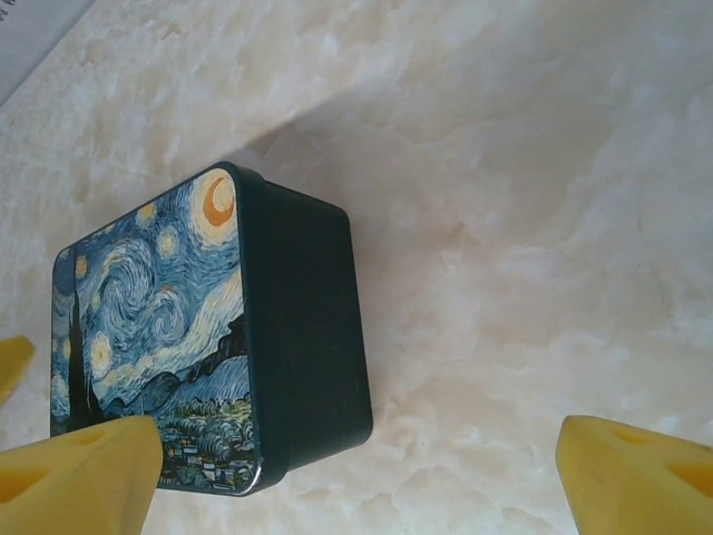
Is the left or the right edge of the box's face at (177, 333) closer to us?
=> right
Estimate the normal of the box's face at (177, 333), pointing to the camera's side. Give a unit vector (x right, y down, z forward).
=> (-0.57, -0.10, -0.82)
